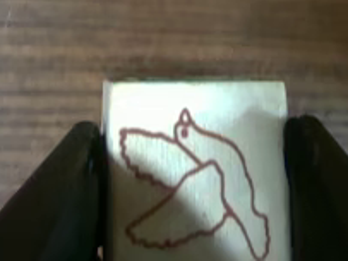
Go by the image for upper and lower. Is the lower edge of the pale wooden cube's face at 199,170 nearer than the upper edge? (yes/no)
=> No.
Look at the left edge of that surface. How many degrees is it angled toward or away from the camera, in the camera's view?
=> 6° toward.
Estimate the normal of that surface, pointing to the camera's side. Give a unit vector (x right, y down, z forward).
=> [0.06, 0.08, -0.99]
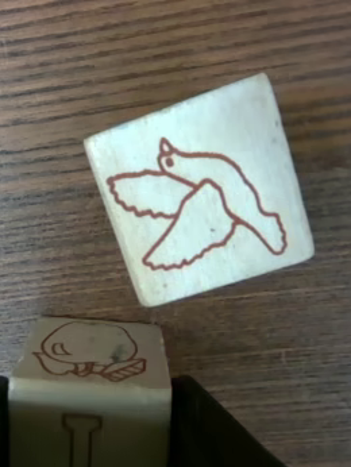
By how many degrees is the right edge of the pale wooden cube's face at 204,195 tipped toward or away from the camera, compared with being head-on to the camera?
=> 8° away.
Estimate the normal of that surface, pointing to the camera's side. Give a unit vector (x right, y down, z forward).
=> [0.07, 0.22, -0.97]
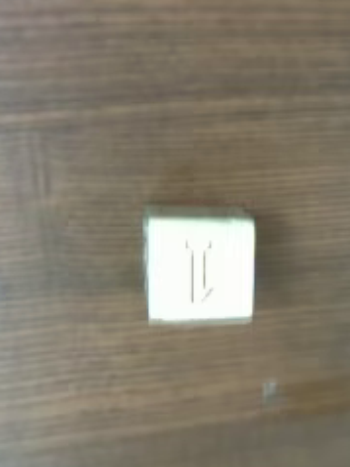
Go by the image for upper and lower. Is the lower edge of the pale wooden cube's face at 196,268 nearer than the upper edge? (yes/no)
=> No.
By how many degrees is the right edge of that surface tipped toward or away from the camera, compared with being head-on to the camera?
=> 10° away.
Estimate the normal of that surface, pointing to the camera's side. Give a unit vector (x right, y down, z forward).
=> [0.13, 0.18, -0.98]
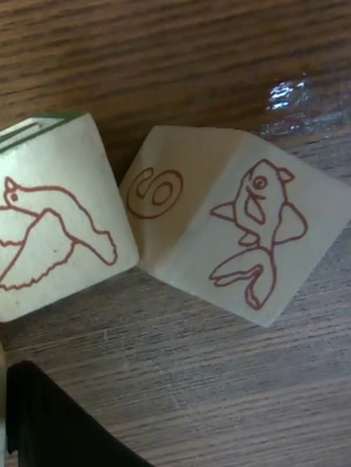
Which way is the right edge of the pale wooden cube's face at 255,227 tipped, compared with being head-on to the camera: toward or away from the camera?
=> Away.
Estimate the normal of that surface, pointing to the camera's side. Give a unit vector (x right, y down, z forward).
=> [0.51, 0.27, -0.82]
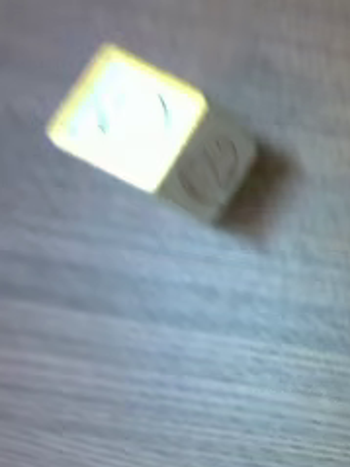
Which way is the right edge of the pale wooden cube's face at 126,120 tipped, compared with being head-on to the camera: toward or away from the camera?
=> Toward.
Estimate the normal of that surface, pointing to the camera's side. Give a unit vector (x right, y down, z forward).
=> [-0.48, -0.23, -0.85]
